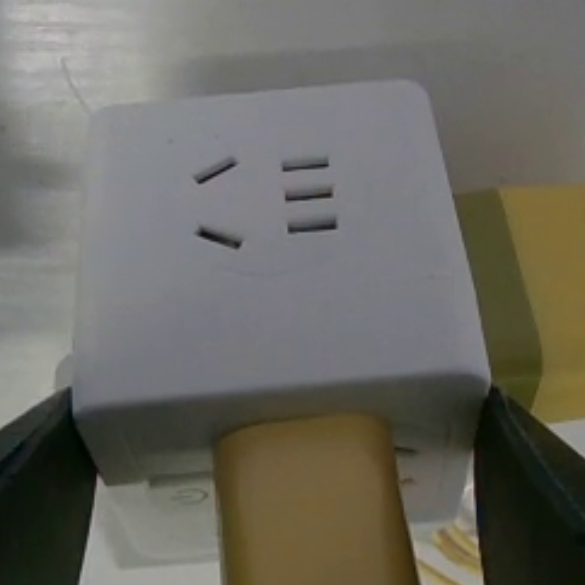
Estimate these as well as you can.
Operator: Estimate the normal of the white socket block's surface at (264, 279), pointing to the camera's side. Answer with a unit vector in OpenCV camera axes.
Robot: x=-0.05, y=-0.56, z=-0.82
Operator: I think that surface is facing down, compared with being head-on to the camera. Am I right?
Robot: No
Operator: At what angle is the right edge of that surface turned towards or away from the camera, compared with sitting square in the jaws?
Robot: Towards the camera by 1°
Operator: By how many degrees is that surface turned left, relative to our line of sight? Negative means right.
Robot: 5
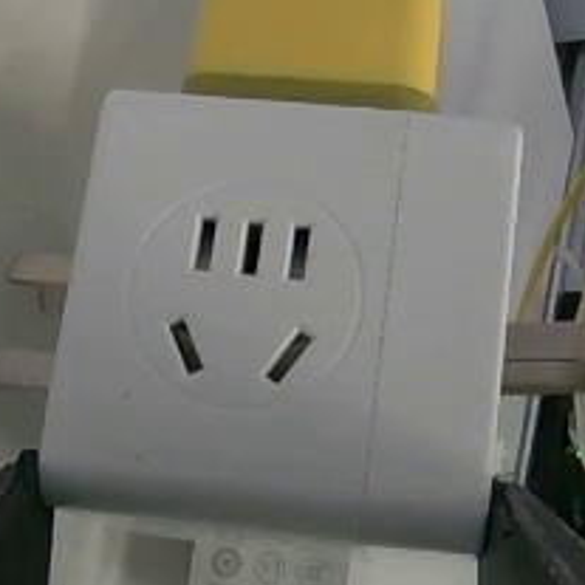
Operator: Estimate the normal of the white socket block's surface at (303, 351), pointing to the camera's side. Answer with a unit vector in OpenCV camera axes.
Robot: x=-0.02, y=-0.37, z=-0.93
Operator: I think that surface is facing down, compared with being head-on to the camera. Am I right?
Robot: No
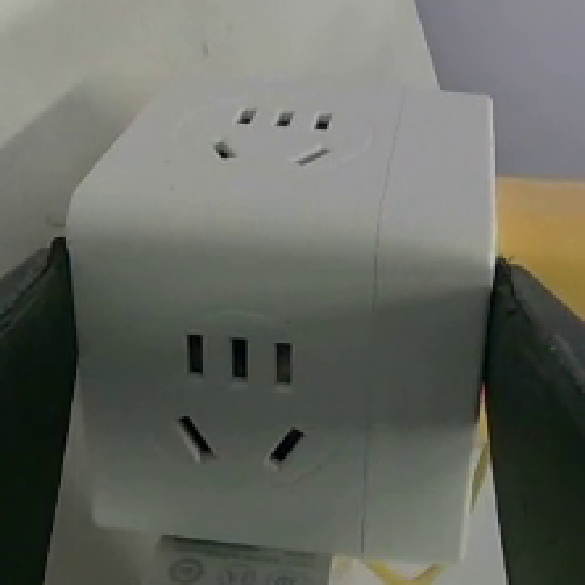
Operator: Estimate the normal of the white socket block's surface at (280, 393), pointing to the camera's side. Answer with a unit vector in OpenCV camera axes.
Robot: x=-0.12, y=0.55, z=-0.82
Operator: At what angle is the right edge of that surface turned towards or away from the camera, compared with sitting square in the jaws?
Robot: Towards the camera by 5°
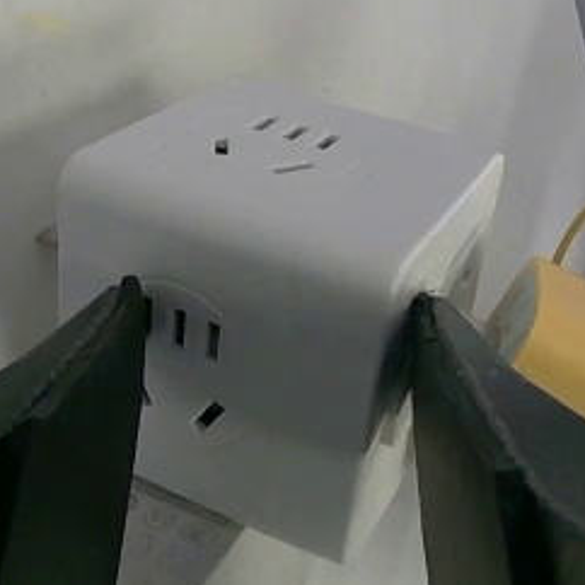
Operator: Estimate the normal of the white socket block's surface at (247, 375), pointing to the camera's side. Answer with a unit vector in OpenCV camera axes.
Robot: x=-0.37, y=0.44, z=-0.81
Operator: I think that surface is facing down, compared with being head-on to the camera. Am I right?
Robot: Yes
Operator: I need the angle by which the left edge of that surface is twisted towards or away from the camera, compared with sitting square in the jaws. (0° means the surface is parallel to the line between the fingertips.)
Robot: Away from the camera by 20°
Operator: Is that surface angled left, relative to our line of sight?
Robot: Yes
